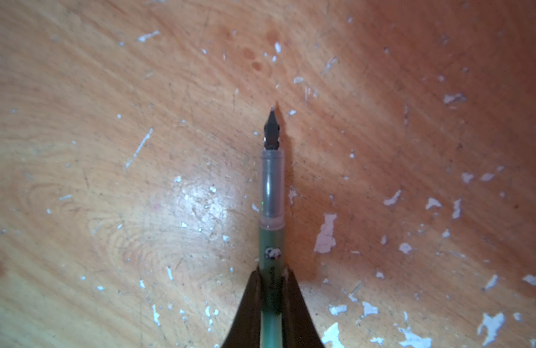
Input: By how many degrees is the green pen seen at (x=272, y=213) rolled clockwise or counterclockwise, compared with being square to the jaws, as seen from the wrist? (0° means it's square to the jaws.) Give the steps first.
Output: Ends: upper (x=271, y=106); lower (x=272, y=347)
Axis, lower to upper (right, down, forward): x=-0.01, y=-0.99, z=-0.11
Fingers: x=0.01, y=-0.47, z=0.88
Result: 0°
